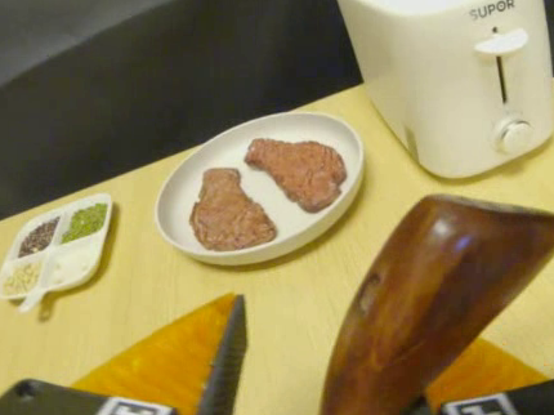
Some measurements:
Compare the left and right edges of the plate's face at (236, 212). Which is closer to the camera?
right
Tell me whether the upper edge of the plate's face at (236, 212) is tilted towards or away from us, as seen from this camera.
away
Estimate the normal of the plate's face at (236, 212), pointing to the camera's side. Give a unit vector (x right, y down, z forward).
x=-0.36, y=-0.66, z=-0.66
